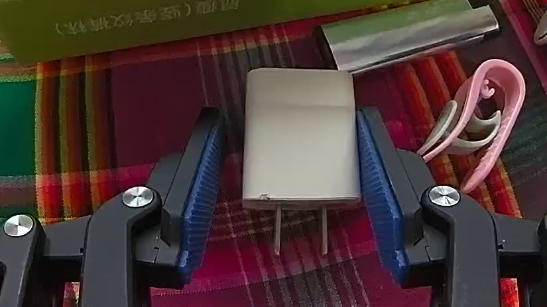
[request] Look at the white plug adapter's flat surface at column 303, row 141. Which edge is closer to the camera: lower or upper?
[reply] Lower
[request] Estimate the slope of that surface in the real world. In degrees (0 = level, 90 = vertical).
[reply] 4 deg
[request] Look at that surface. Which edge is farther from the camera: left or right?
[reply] Right
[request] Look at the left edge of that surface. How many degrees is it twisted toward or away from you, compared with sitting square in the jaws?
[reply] 5 deg toward
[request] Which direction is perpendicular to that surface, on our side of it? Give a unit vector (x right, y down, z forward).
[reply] [0.08, -0.21, -0.97]
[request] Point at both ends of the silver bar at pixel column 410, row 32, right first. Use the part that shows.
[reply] column 495, row 9 and column 324, row 53
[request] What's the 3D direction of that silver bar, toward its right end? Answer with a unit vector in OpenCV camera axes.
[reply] [0.96, -0.26, 0.14]
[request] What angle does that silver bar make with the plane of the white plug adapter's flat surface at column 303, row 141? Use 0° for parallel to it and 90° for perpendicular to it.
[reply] 0 deg
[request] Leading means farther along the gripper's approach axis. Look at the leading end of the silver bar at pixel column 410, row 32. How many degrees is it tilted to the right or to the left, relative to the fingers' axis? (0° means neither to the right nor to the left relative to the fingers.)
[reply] 74 deg right
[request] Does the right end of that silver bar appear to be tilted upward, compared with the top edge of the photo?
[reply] Yep
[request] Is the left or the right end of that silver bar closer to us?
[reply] Left
